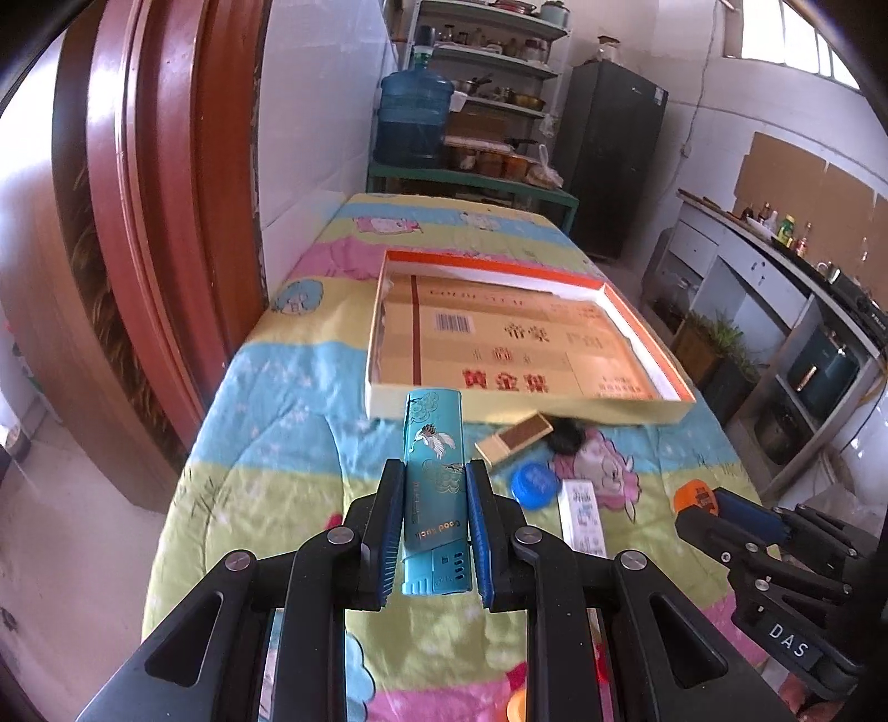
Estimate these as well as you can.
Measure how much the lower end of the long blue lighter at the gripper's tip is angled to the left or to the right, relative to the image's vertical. right by 2 degrees
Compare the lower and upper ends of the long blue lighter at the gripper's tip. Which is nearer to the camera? lower
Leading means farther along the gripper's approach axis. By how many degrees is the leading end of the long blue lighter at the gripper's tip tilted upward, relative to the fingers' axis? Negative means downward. 41
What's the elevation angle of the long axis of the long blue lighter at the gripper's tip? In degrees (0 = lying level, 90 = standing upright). 12 degrees
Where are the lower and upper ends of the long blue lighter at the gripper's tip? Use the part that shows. column 437, row 594 and column 429, row 388
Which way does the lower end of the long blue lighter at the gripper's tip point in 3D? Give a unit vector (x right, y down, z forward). x=0.05, y=0.79, z=-0.61
